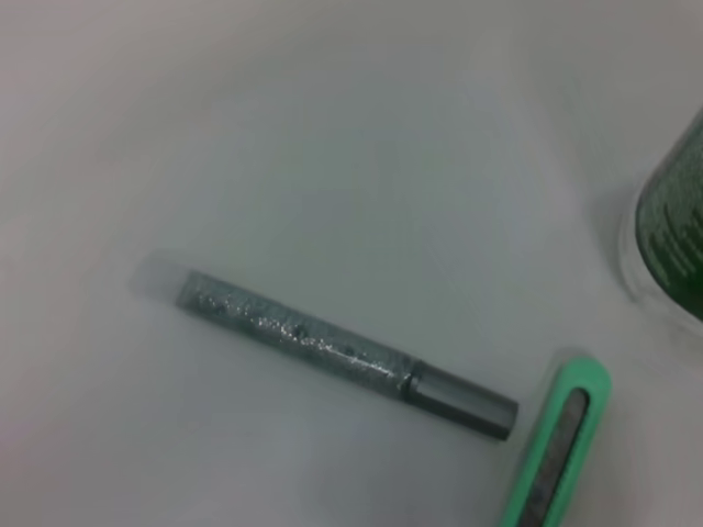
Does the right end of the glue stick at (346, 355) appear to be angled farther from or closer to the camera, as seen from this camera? closer
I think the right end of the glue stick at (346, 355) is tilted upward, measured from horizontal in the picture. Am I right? no
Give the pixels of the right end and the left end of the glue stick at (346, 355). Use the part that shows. (513, 425) and (182, 287)
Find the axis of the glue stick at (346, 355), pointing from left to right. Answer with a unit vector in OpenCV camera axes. x=0.91, y=0.35, z=-0.24
